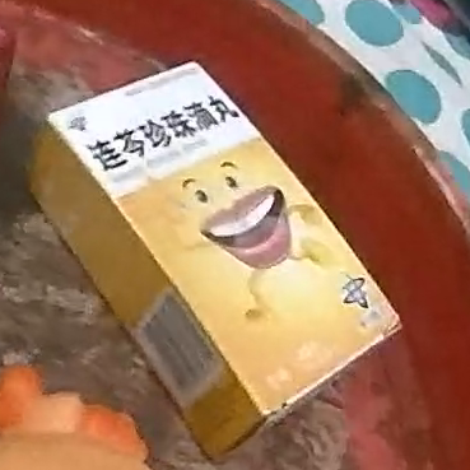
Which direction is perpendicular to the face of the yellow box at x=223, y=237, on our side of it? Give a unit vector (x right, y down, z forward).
(0.38, -0.53, -0.76)
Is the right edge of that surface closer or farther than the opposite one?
Farther.
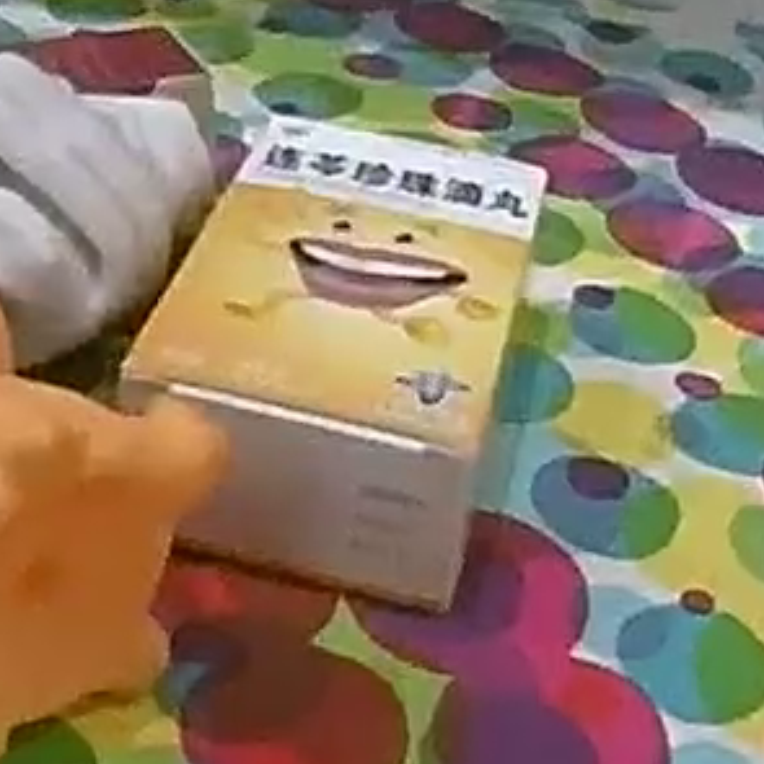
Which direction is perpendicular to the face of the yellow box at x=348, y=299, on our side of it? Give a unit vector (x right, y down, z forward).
(0.11, -0.80, -0.58)
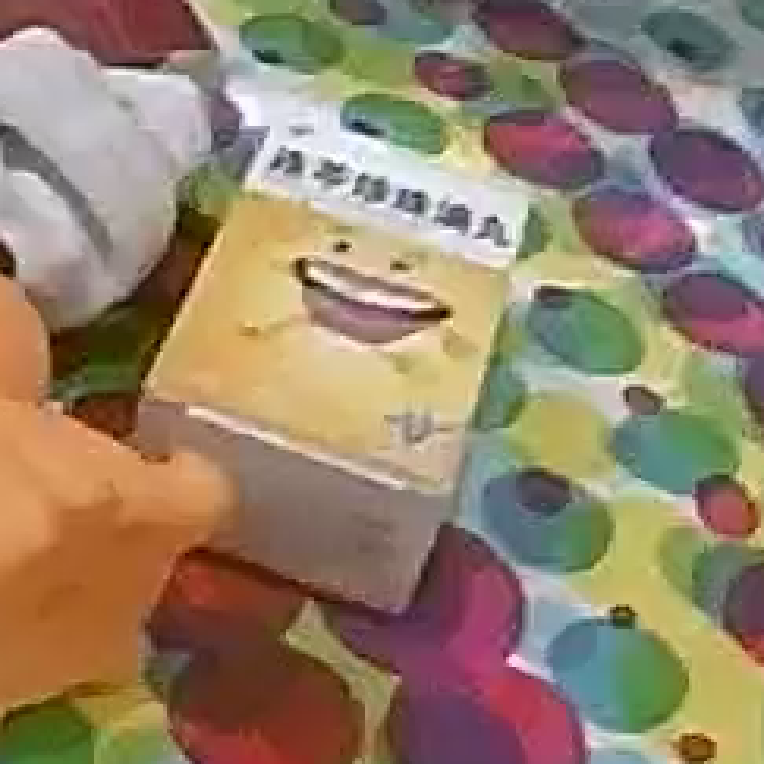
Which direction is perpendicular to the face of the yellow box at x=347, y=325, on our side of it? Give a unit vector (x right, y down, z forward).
(0.26, -0.71, -0.65)
